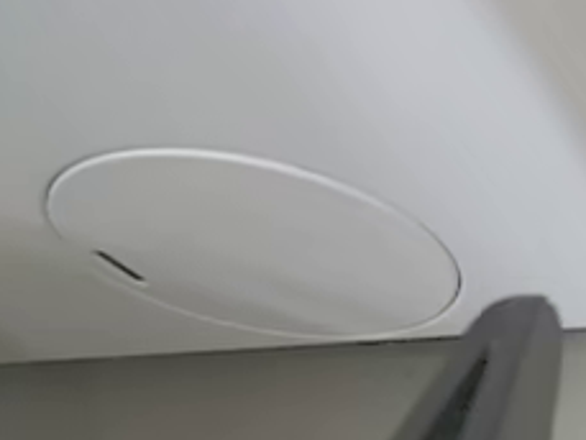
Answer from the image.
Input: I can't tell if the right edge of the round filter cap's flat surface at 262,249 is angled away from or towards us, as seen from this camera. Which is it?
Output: Towards us.
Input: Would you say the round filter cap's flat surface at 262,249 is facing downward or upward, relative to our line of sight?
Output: Downward.
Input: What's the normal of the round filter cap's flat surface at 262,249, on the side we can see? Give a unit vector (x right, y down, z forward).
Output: [-0.24, 0.86, -0.45]
